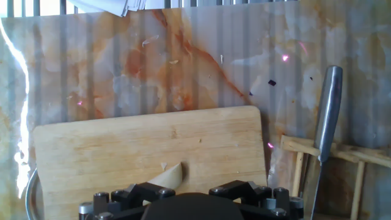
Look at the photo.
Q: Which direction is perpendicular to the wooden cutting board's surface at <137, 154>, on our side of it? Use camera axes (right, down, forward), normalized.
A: (0.01, 0.00, -1.00)
